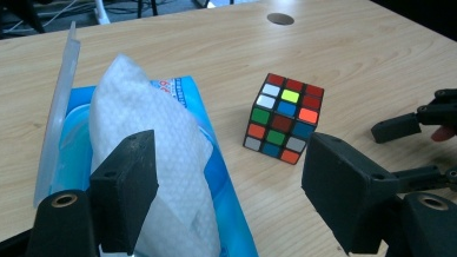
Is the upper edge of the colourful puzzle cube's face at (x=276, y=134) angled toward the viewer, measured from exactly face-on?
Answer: Yep.
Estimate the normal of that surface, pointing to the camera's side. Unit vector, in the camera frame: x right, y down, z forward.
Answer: x=-0.34, y=0.63, z=-0.70
